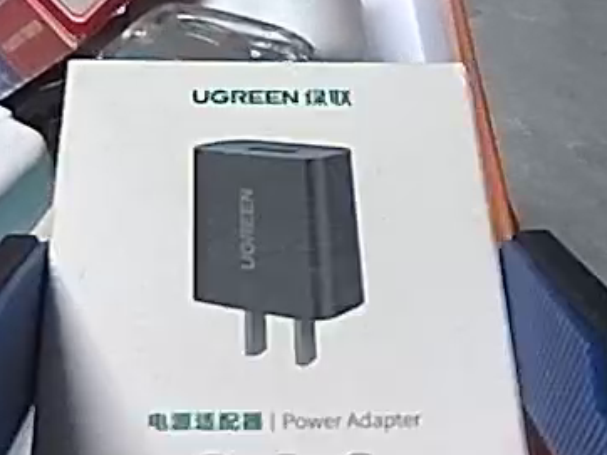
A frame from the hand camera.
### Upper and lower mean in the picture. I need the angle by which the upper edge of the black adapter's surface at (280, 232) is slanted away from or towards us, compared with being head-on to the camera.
35 deg away

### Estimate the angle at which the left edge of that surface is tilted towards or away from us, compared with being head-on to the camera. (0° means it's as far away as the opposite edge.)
3 deg towards

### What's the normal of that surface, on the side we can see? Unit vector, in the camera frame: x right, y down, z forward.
[0.06, -0.58, -0.81]

